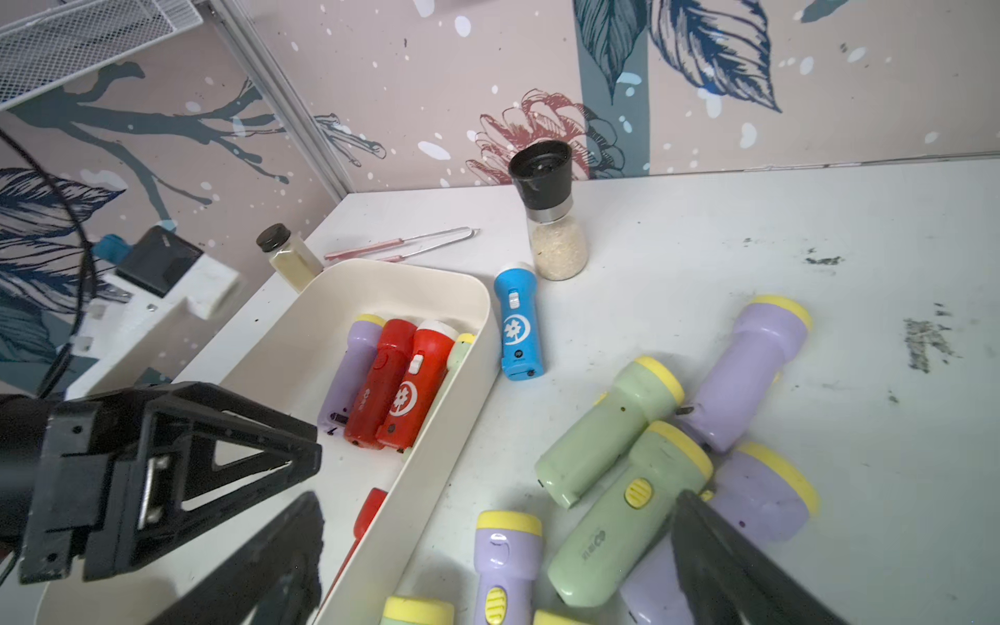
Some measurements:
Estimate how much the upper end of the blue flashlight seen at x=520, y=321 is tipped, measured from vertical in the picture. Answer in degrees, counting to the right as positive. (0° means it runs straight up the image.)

-4

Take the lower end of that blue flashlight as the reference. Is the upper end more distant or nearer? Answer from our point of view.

More distant.

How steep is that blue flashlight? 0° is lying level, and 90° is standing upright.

7°.

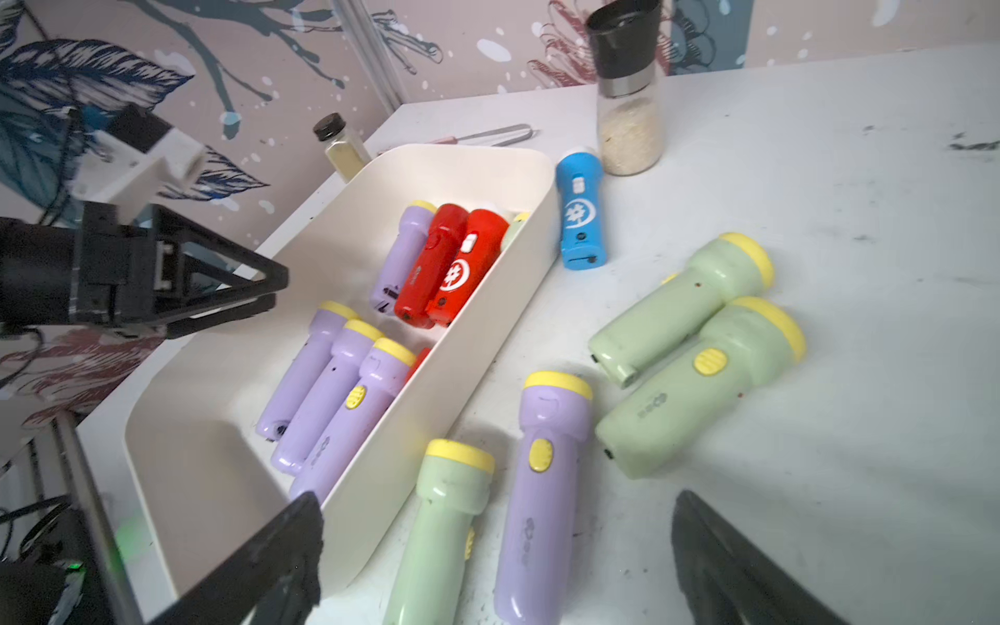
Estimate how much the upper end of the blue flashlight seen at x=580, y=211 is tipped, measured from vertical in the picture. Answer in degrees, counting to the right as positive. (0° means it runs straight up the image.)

-3

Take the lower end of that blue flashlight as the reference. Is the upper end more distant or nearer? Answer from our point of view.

More distant.

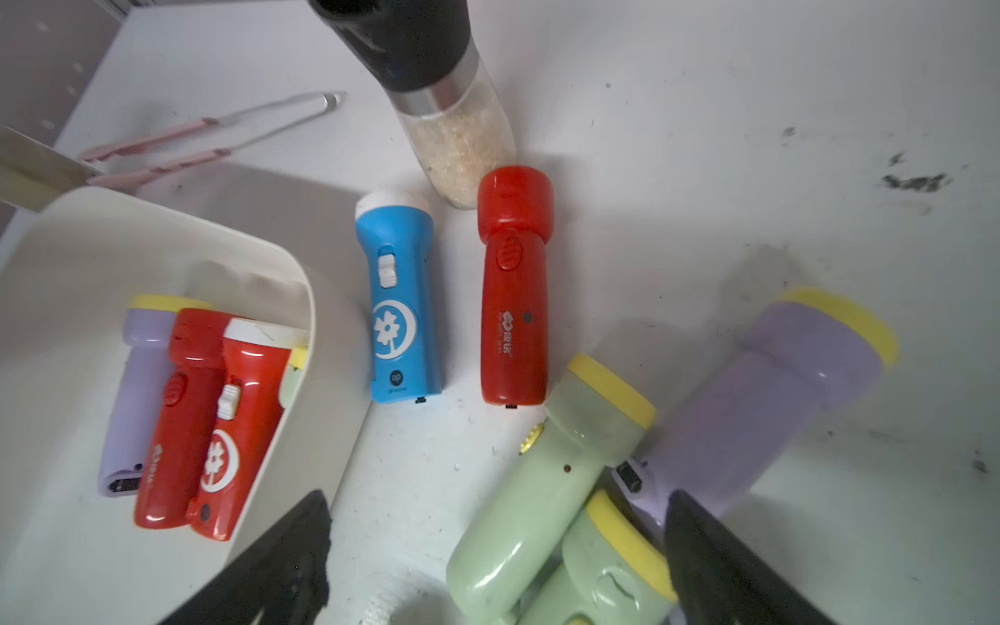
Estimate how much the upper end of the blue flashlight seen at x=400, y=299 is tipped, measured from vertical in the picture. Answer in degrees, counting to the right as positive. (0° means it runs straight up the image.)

-5

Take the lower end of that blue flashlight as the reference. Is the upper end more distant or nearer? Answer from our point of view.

More distant.

